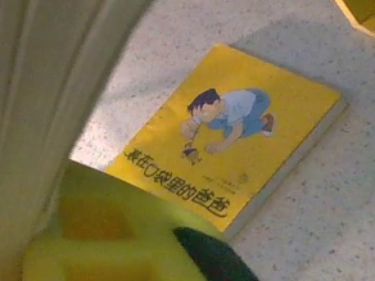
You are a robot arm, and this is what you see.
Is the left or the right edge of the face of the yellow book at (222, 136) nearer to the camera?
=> Right.
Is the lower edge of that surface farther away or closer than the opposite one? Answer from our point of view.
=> Closer.
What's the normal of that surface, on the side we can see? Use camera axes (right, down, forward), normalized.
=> x=-0.46, y=-0.49, z=-0.74
